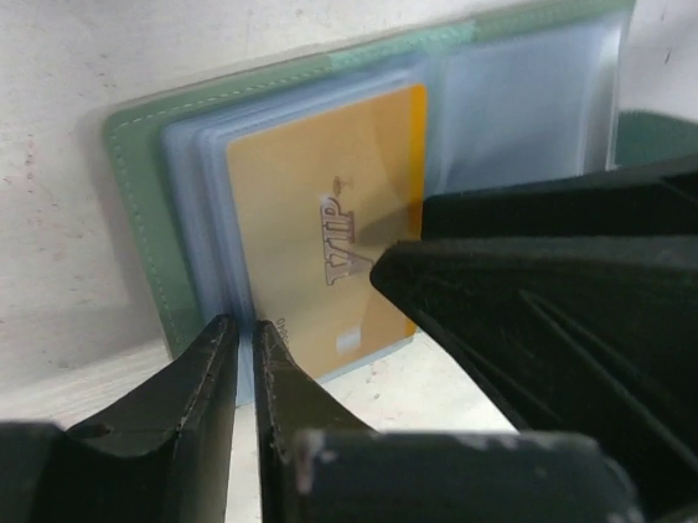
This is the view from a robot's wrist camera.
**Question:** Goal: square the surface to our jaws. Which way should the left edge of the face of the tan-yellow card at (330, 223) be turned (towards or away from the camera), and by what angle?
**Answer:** Turn it away from the camera by 23 degrees.

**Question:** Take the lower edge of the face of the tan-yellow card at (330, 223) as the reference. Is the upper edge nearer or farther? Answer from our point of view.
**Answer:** Nearer.

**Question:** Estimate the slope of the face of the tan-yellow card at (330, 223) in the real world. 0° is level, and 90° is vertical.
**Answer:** 1 degree.

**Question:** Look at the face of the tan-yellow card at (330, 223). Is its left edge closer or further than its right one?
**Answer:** Closer.

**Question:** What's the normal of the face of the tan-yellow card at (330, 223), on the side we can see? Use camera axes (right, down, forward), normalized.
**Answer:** x=0.50, y=0.45, z=-0.74

